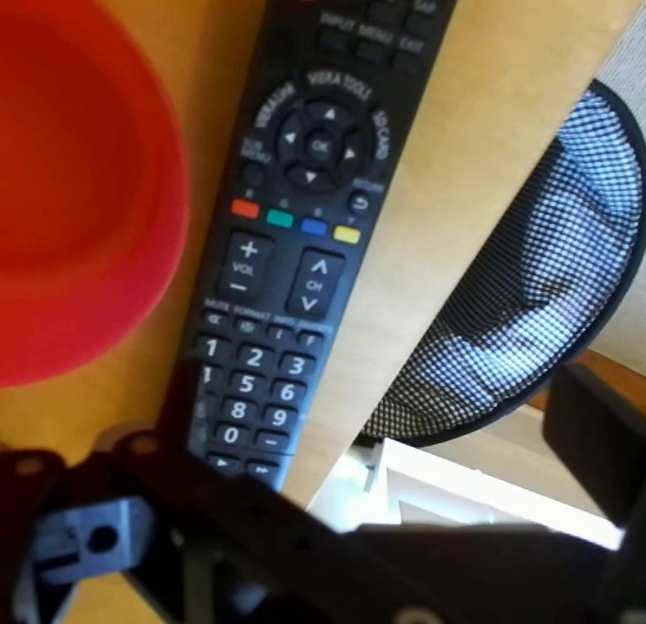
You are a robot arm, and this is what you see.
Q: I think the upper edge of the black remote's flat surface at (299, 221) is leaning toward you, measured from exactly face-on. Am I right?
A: Yep.
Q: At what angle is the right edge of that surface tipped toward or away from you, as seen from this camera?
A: Away by 7 degrees.
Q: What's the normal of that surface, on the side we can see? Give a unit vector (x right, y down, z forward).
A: x=0.14, y=0.39, z=-0.91
